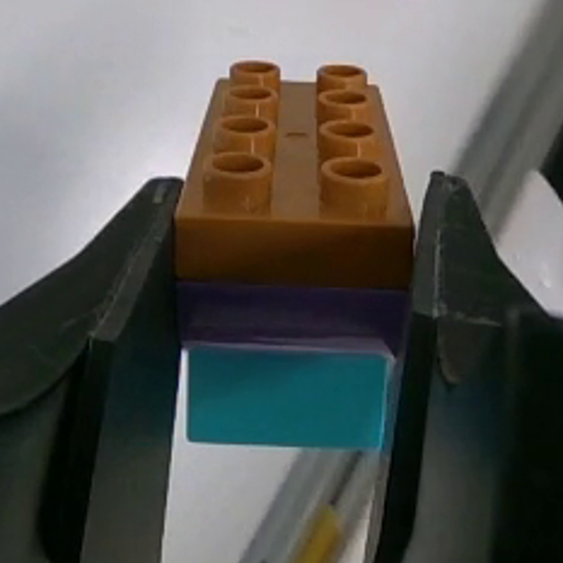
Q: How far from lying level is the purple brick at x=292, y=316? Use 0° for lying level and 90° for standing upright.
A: 39°
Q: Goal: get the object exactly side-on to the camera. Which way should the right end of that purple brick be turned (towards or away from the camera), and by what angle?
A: turn it towards the camera by 1°
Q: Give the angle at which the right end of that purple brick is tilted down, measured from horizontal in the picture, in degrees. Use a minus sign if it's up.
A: 1
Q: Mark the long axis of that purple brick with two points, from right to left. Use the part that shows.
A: x=407, y=319 and x=178, y=314
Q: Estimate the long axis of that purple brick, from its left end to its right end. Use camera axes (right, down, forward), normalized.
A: x=1.00, y=0.02, z=0.00
